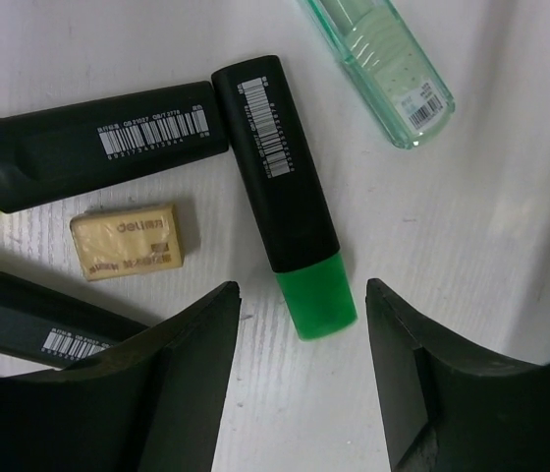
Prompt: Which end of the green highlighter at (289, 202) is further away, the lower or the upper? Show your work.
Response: Ends: lower (333, 333); upper (242, 62)
Axis, upper to lower (right, down, forward): (0.32, 0.91, 0.26)
Result: The lower end.

